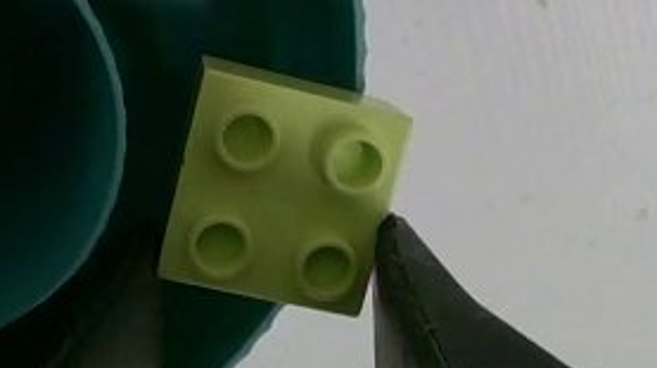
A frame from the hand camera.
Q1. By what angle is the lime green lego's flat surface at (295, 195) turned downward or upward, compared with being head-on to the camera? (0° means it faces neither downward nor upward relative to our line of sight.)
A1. 12° downward.

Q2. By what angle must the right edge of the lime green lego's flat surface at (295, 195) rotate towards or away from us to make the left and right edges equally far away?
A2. Turn it 5° towards us.

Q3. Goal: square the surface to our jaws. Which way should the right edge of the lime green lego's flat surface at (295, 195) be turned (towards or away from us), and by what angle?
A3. Turn it 6° towards us.

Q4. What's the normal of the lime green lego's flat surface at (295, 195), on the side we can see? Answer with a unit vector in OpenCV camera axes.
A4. [0.12, 0.19, -0.97]

